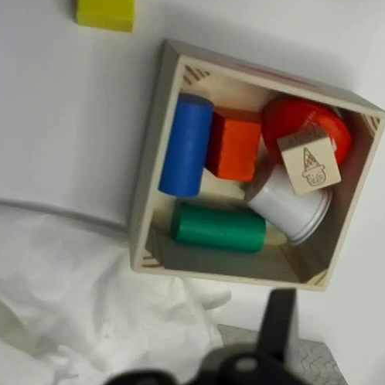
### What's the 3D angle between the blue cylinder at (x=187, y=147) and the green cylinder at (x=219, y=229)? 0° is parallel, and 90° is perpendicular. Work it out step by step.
Ends: upper (x=198, y=96); lower (x=177, y=196)
Axis, lower to upper (right, down, forward): x=0.21, y=-0.96, z=-0.20
Other ends: right (x=265, y=236); left (x=171, y=222)
Other axis, left to right: x=0.97, y=0.16, z=0.18
Result: 89°

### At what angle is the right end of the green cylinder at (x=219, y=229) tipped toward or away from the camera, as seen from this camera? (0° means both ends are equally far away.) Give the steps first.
Ends: right (x=265, y=236); left (x=171, y=222)
Axis, left to right (right, down, forward): x=0.97, y=0.16, z=0.18
Result: 14° away from the camera

